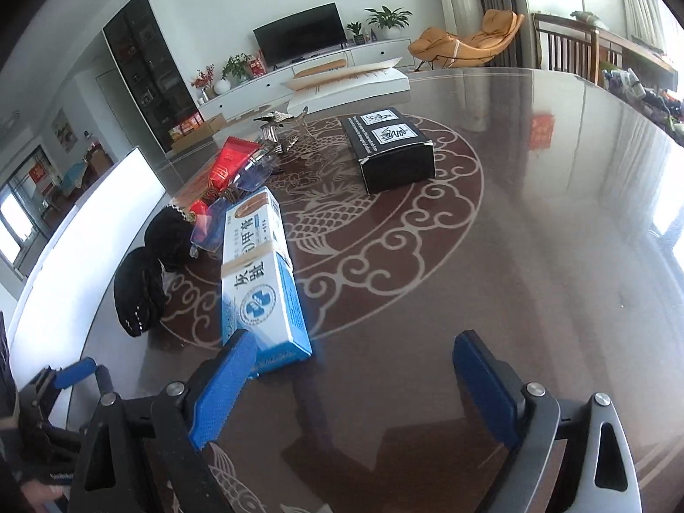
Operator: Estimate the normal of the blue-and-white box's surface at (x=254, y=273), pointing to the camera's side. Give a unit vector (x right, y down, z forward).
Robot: (-0.31, -0.60, -0.74)
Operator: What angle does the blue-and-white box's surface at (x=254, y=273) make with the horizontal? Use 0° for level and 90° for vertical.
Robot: 2°
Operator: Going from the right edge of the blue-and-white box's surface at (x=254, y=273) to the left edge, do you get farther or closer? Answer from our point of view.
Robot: farther
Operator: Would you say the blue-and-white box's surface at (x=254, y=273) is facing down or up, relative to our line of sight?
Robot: up
